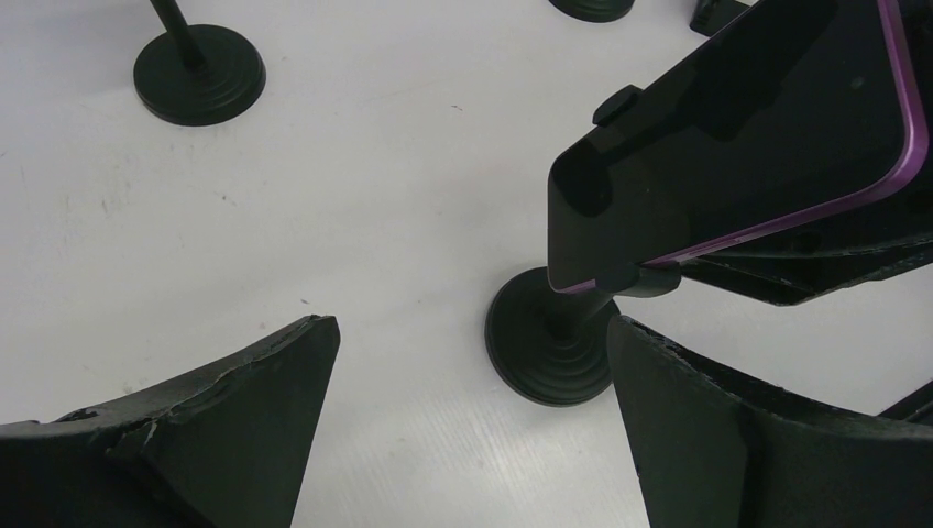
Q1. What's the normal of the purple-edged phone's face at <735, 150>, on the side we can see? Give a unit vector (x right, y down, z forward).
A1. x=-0.91, y=-0.07, z=-0.42

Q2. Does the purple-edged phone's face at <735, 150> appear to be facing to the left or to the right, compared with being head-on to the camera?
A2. Left.

